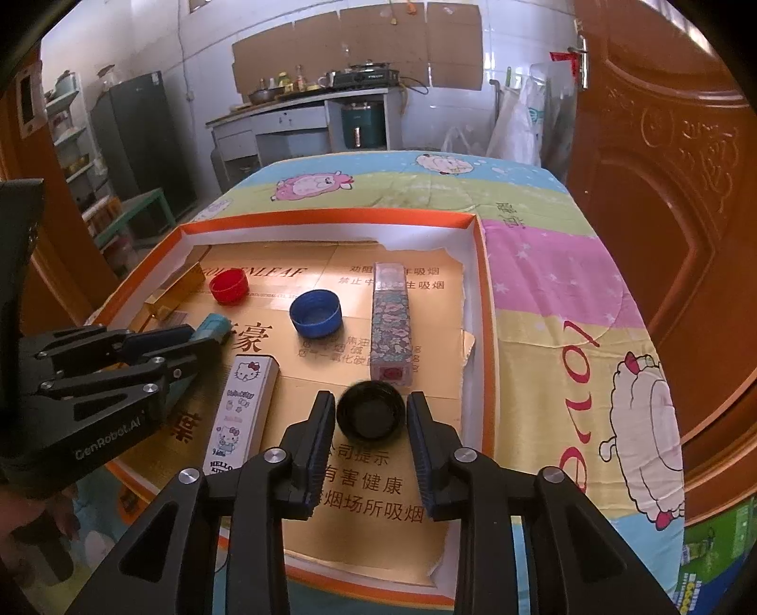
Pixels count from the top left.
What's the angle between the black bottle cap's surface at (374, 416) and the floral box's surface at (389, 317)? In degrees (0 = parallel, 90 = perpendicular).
34 degrees
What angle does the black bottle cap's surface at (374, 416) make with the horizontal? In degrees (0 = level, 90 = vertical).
32 degrees
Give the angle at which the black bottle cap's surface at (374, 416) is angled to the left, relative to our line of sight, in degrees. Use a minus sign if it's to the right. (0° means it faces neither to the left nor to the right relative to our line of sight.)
7
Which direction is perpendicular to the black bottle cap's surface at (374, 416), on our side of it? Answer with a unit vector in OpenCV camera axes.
(-0.11, -0.23, -0.97)
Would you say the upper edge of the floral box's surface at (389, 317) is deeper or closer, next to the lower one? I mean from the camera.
Deeper
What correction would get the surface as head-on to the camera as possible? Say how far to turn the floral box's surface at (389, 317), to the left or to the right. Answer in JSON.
{"turn": "right", "degrees": 6}
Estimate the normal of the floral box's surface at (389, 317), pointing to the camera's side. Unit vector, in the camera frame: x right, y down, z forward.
(-0.10, -0.74, -0.67)
